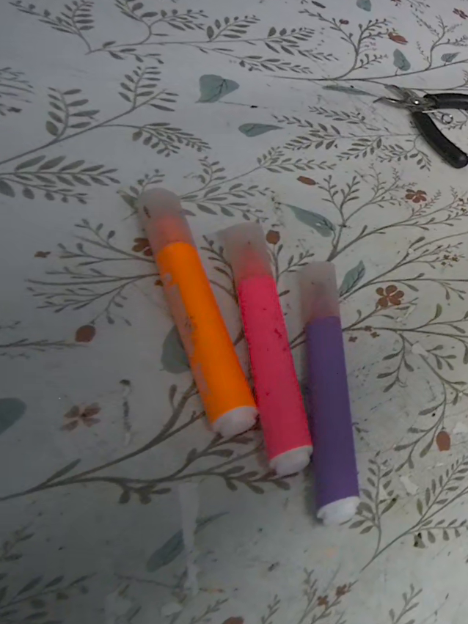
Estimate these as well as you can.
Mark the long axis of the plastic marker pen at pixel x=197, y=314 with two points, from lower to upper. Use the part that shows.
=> x=240, y=433 and x=151, y=188
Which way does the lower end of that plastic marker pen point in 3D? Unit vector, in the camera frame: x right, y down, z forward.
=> x=0.27, y=0.79, z=-0.56
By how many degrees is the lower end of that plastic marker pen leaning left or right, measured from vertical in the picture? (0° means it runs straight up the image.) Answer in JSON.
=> {"direction": "right", "degrees": 20}
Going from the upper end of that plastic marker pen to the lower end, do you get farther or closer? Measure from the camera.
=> Closer
